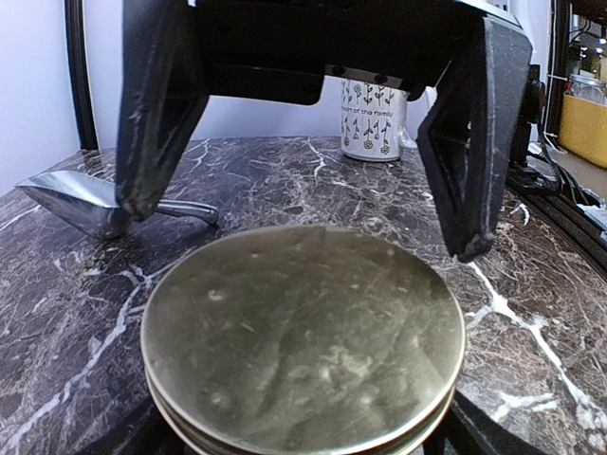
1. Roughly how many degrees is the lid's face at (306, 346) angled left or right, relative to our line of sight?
right by 2°
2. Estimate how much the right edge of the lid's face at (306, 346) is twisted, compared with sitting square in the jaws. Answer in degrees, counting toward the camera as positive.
-1
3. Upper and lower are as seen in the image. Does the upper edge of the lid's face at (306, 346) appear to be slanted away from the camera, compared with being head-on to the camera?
yes
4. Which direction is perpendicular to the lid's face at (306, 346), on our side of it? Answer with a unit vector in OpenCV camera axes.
[0.01, -0.85, -0.52]
